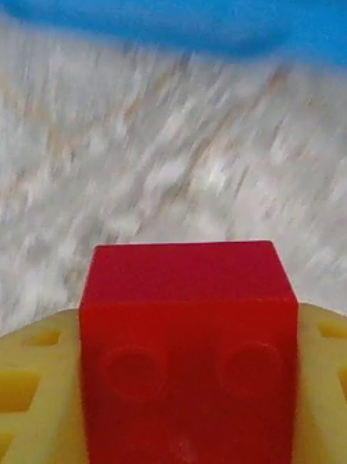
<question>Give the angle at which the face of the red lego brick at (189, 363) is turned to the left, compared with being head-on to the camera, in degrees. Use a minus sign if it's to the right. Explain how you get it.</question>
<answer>Normal (right, down, forward): (0.03, 0.32, -0.95)
Result: -4</answer>
